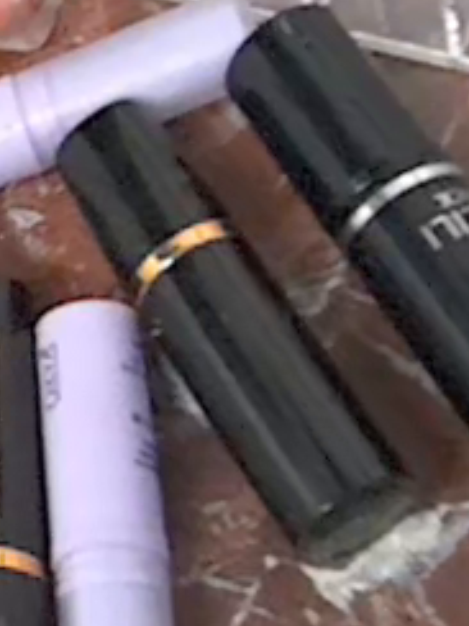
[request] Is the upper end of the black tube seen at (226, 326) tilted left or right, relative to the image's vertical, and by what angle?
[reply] 33° left
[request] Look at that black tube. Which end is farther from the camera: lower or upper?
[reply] upper
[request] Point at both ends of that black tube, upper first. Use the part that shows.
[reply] (91, 116) and (367, 546)
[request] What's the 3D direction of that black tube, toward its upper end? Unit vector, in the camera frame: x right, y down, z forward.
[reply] [-0.49, -0.74, 0.45]
